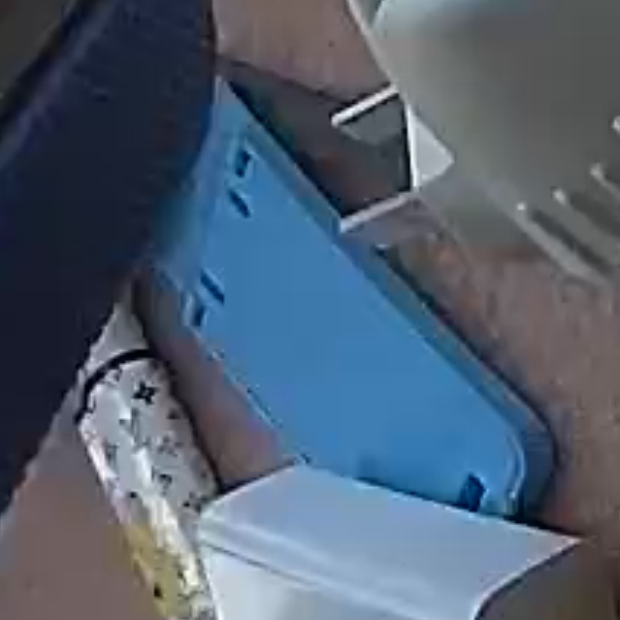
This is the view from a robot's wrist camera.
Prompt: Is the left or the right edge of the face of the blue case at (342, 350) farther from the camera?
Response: the left edge

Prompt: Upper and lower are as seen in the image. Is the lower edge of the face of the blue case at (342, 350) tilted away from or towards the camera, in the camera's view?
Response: away from the camera

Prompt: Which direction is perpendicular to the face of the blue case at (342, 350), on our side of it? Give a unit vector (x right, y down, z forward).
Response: x=-0.80, y=0.21, z=-0.57

